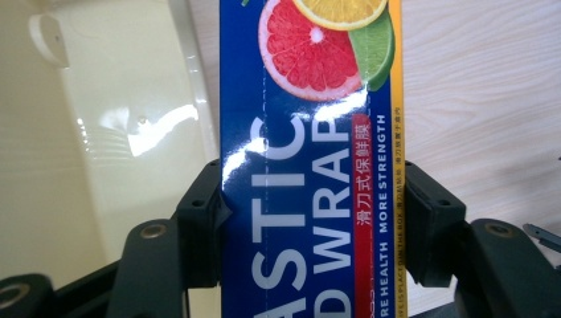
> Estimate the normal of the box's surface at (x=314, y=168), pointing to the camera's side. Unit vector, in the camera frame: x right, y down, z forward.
[0.04, -0.03, -1.00]
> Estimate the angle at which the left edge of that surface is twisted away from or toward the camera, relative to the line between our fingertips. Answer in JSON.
{"direction": "toward", "degrees": 2}
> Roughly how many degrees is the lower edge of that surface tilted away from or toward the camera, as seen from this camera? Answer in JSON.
{"direction": "none", "degrees": 0}
